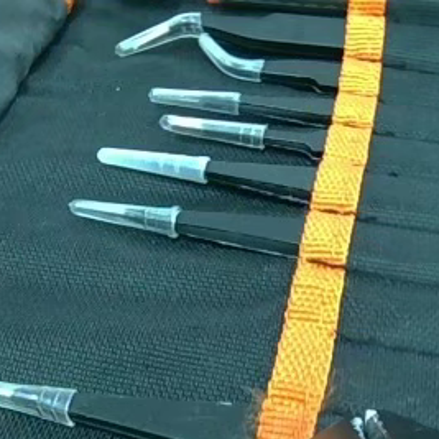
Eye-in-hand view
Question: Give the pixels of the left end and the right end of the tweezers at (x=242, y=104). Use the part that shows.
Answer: (x=148, y=95) and (x=332, y=114)

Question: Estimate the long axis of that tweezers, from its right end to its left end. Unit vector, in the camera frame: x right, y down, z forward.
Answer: x=-0.96, y=-0.11, z=0.27

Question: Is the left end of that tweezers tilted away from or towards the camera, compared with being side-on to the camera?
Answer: Away from the camera.

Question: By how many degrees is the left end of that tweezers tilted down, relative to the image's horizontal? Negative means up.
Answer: -6

